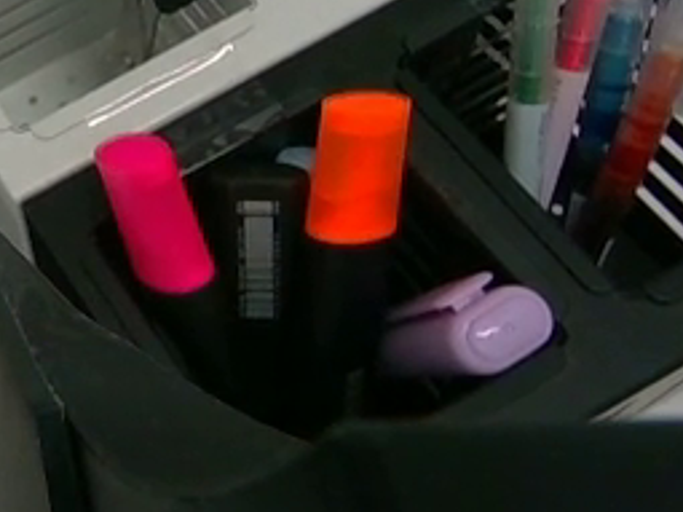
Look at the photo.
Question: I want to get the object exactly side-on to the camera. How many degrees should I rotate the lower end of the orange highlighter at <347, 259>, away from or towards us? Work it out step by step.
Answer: Ends: lower <321, 433>; upper <371, 90>
Axis, upper to lower (right, down, forward): [-0.15, 0.90, 0.41]
Result: turn it towards us by 25 degrees

